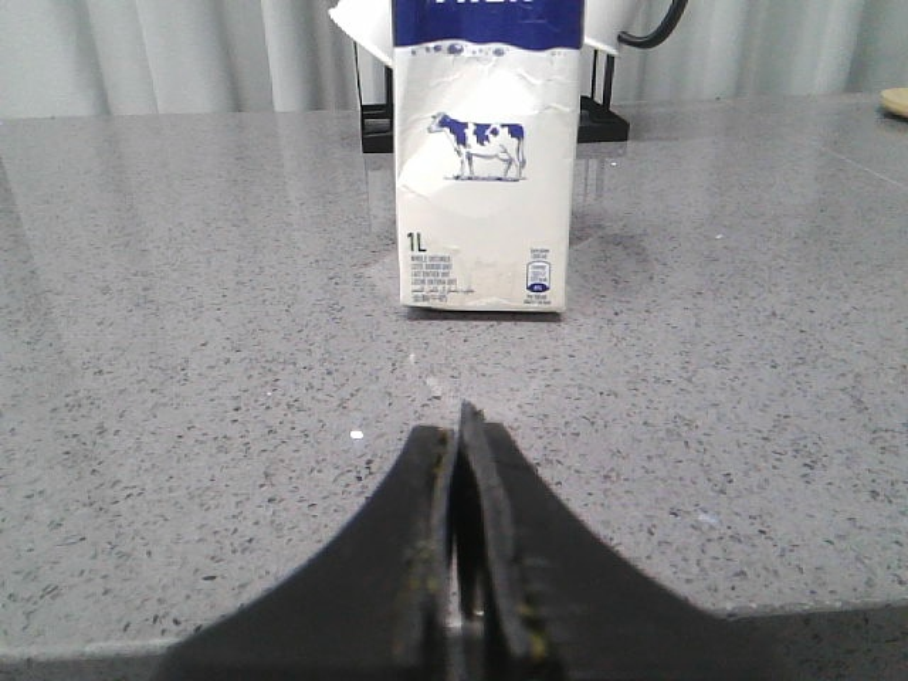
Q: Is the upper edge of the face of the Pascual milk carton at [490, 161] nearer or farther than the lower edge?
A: Nearer
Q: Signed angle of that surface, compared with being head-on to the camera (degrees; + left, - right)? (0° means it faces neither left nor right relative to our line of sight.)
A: 2
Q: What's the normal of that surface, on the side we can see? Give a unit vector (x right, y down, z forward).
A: x=-0.09, y=0.45, z=-0.89
